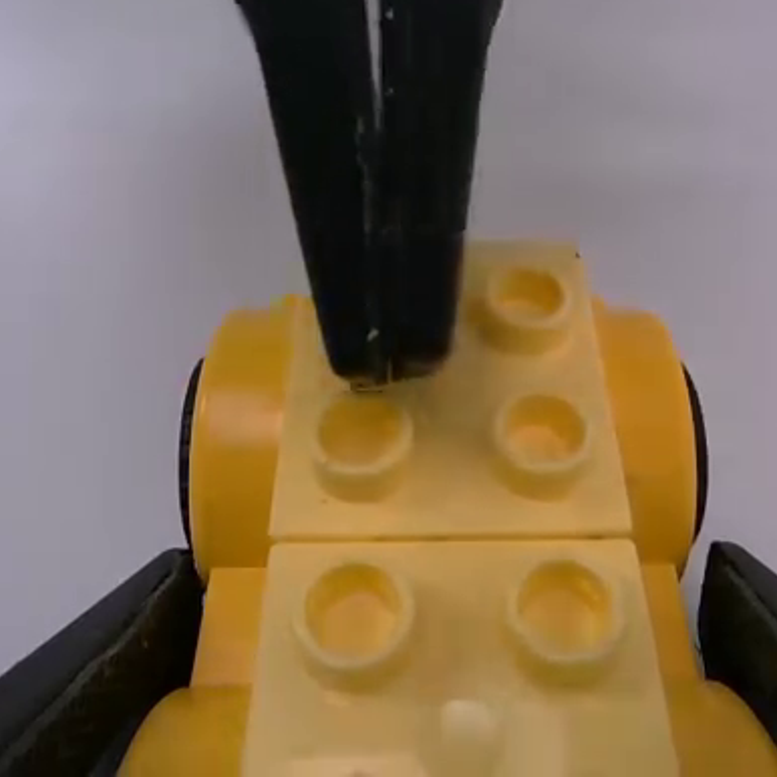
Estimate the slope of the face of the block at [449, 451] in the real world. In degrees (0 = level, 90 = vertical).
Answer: 3°
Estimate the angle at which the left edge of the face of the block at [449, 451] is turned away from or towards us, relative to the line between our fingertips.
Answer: towards us by 2°
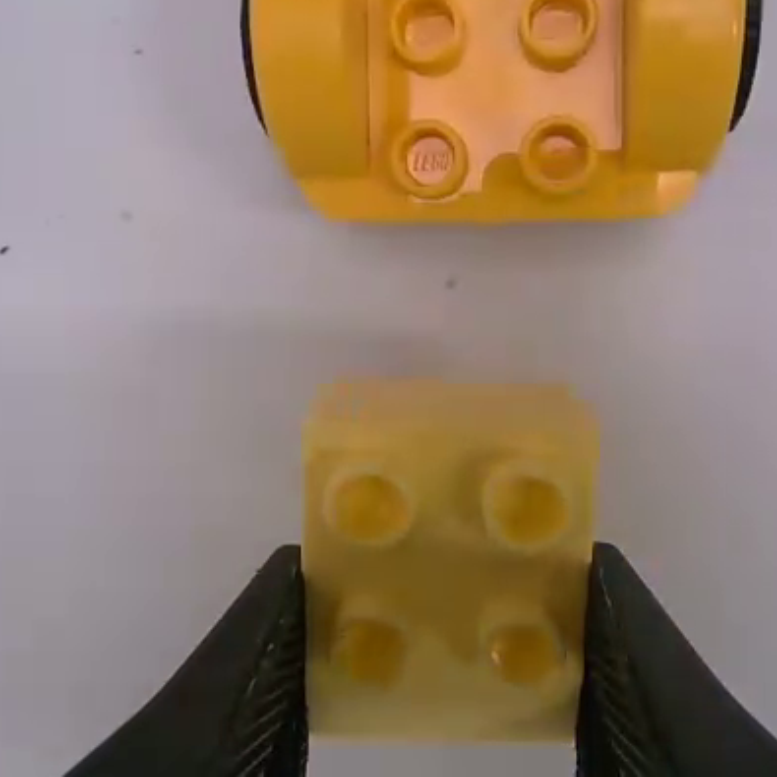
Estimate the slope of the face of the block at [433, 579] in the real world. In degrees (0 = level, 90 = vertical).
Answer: 4°
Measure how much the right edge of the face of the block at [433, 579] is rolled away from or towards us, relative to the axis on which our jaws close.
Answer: towards us by 3°
